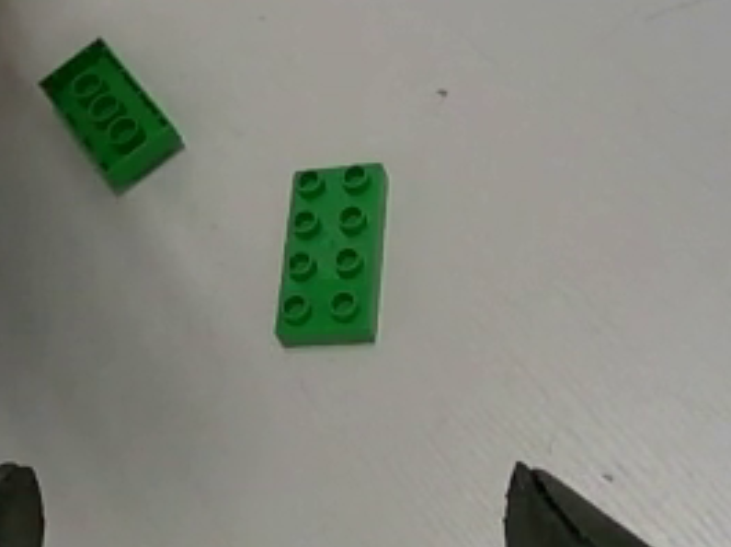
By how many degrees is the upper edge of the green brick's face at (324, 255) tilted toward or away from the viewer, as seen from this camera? away from the viewer by 32 deg
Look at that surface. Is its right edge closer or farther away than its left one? closer
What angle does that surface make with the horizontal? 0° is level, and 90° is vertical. 2 deg
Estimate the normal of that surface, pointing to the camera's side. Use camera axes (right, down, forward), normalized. [-0.29, -0.48, -0.83]
